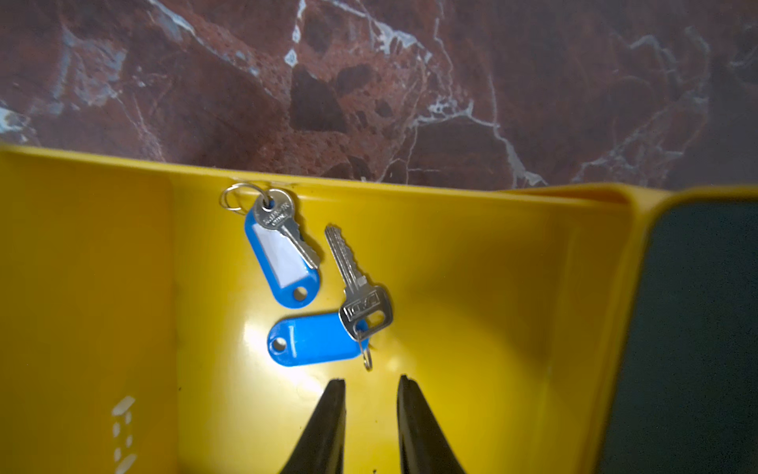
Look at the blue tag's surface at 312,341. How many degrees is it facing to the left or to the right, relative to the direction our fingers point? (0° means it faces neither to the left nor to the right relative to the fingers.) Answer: 3° to the right
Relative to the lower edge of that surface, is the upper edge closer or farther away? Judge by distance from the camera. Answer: Closer
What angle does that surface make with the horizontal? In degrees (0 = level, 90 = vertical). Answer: 3°
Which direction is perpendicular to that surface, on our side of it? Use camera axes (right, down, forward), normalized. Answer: [0.08, 0.12, -0.99]
